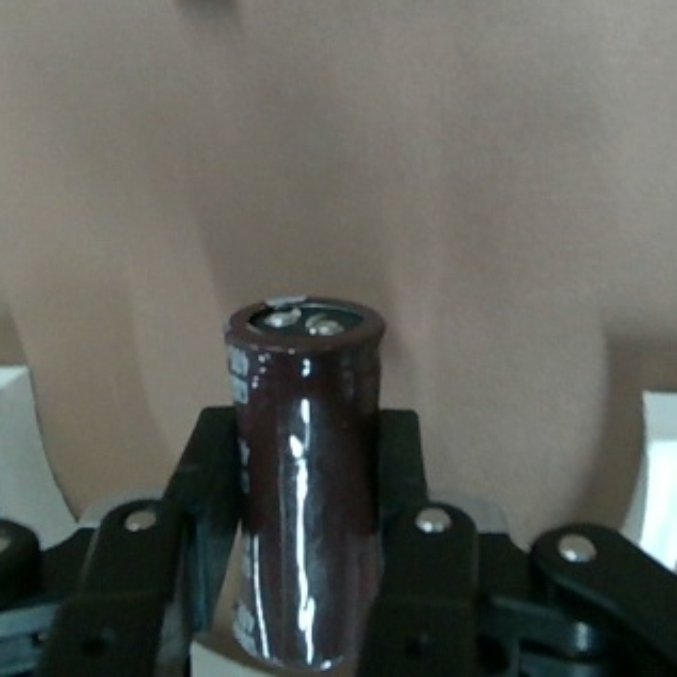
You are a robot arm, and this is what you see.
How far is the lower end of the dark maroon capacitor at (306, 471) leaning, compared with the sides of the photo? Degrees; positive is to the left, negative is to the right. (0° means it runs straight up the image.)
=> 1
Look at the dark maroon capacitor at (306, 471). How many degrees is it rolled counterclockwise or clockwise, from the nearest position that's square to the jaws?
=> 2 degrees CW
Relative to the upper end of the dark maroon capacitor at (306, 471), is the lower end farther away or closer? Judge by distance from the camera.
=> farther away
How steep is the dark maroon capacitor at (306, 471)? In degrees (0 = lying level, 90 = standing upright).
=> 0 degrees
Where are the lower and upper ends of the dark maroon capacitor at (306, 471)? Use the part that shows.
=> (304, 669) and (307, 297)
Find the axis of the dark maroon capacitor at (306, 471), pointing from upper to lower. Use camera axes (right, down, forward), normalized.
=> [-0.01, 0.94, 0.33]
